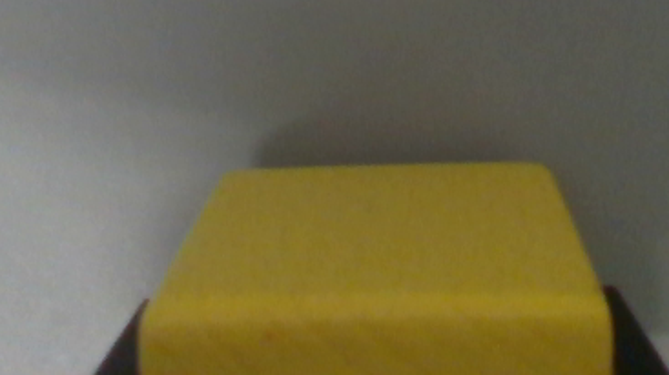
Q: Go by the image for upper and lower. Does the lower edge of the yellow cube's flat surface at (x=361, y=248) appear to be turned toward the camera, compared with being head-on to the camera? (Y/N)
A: Y
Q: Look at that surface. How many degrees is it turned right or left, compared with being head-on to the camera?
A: 2° left.
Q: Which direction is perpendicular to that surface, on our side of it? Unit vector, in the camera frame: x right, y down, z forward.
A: [-0.02, -0.92, -0.38]
